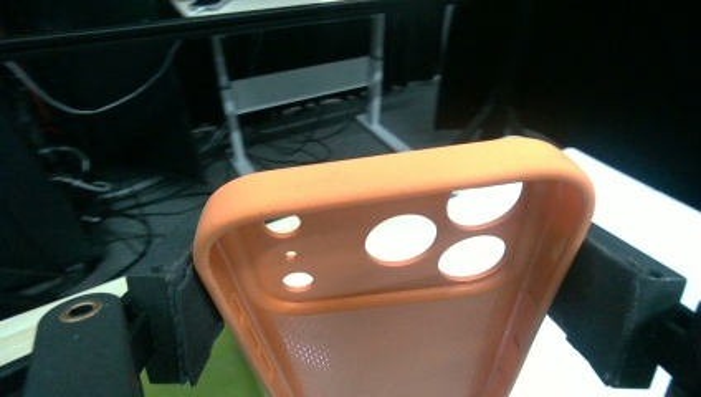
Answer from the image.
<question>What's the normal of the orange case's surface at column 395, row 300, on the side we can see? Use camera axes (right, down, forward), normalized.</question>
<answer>x=0.05, y=0.55, z=-0.83</answer>
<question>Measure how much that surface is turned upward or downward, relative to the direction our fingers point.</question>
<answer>downward by 16°</answer>
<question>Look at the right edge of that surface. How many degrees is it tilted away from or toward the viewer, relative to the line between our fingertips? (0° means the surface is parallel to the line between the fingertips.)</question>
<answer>away from the viewer by 3°</answer>
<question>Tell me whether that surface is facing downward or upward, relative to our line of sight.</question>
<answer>downward</answer>
